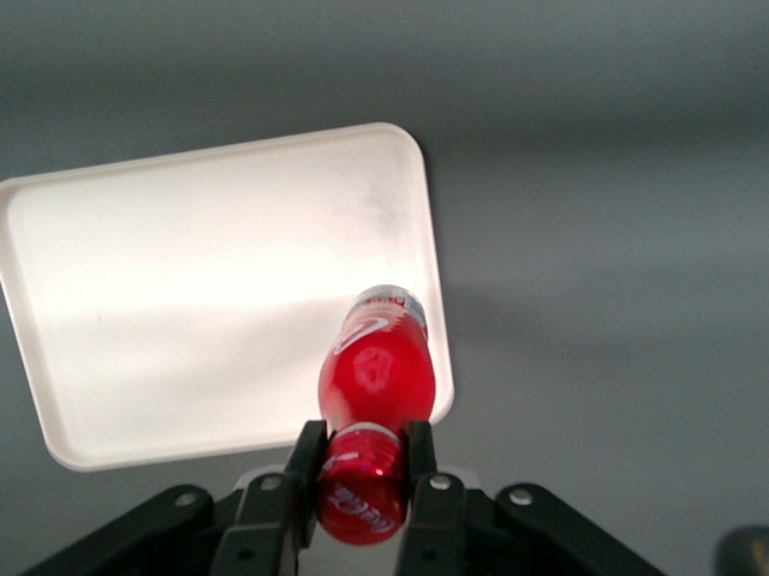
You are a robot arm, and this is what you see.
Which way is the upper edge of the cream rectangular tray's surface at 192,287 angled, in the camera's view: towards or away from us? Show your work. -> Normal (right, down, forward): [-0.01, 0.16, -0.99]
Result: towards
